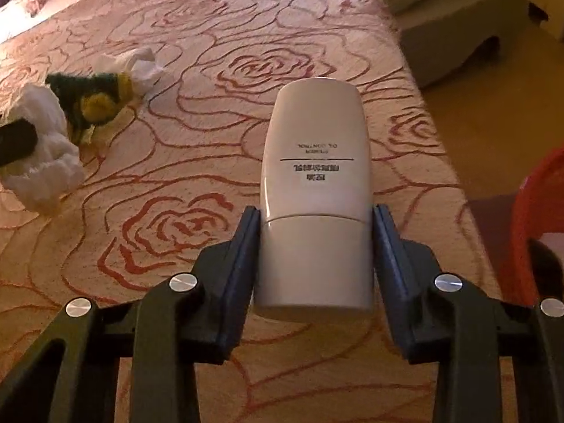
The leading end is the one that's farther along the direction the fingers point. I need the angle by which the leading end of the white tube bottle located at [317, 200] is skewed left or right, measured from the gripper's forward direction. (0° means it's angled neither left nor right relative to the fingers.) Left by 1 degree.
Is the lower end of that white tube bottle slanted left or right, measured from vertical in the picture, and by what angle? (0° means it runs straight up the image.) Right by 1 degree.
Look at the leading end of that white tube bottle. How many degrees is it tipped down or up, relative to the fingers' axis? Up by 33 degrees.
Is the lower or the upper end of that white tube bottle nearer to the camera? Lower.
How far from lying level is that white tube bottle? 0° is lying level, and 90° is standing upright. 5 degrees.
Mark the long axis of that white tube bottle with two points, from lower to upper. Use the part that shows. [319, 321] and [314, 77]
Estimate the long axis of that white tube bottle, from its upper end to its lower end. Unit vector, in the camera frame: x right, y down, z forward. [-0.04, 0.88, -0.48]
